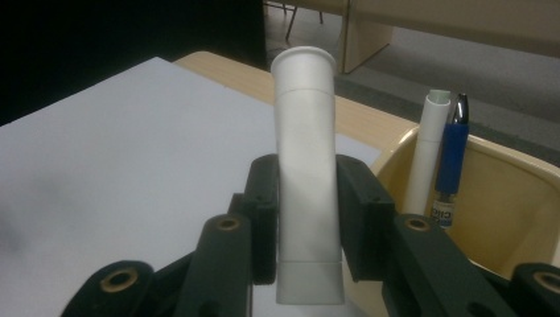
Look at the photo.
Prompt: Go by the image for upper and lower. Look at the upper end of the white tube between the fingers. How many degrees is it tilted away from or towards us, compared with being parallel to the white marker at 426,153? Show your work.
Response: Ends: upper 304,46; lower 312,305
Axis, lower to upper (right, down, forward): [0.00, -0.94, 0.33]
Other ends: upper 439,90; lower 412,214
Other axis, lower to upper: [0.10, -0.97, -0.21]
Result: 31° away.

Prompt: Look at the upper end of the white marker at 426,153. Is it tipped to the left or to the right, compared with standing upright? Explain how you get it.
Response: Ends: upper 439,90; lower 412,214
Axis, lower to upper (right, down, forward): [0.10, -0.97, -0.21]
Up: [-0.07, -0.72, -0.69]
Result: Left.

